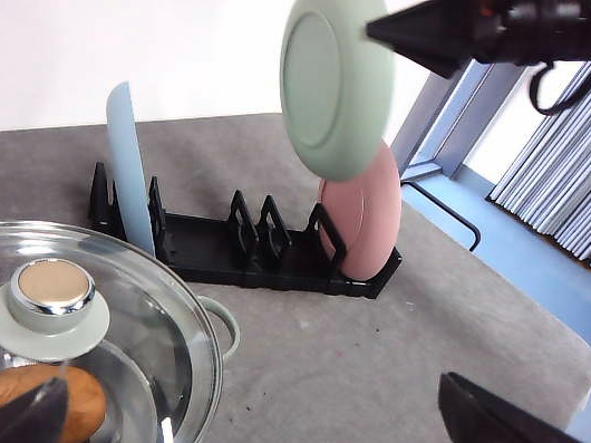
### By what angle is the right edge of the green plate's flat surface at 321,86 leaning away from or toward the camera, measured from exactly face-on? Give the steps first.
Normal (right, down, forward): x=-0.88, y=0.19, z=-0.44
Result: toward by 59°

